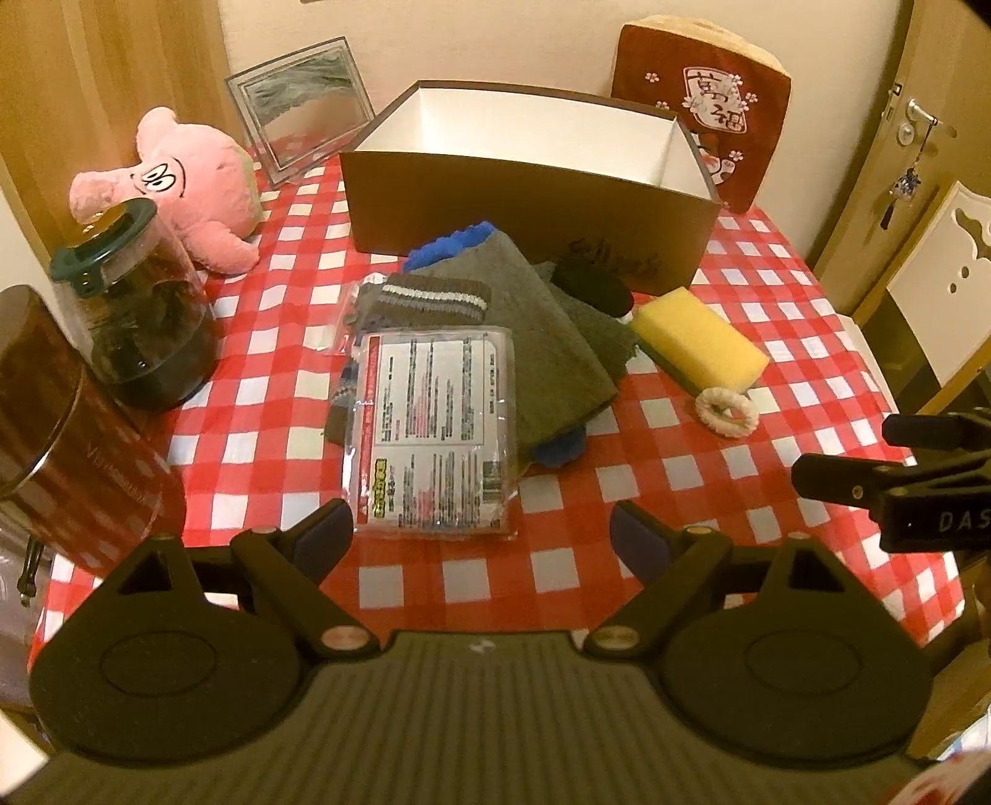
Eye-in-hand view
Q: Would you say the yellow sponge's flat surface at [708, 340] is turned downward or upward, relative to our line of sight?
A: up
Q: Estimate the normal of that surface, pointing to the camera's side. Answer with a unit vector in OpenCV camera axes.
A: (0.04, -0.58, -0.81)
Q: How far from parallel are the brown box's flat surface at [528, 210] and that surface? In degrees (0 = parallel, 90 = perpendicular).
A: 88°
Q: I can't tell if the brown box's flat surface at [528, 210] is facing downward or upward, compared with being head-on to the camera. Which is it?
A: down
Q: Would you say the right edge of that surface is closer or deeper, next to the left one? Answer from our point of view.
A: closer
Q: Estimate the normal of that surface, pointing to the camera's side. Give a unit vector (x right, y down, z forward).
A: (-0.18, 0.81, -0.56)
